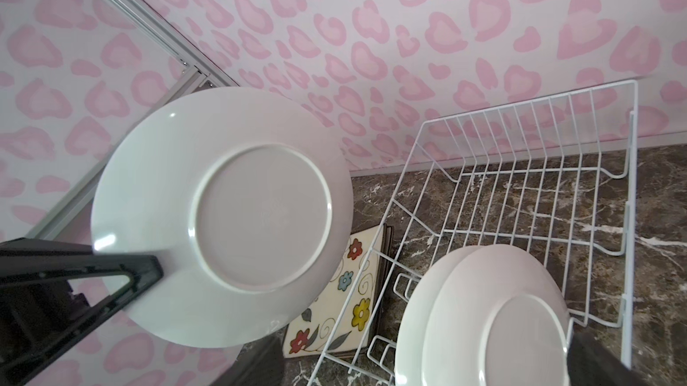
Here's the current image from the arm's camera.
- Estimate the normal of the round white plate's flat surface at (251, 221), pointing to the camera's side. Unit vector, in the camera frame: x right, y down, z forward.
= [0.35, 0.04, -0.94]
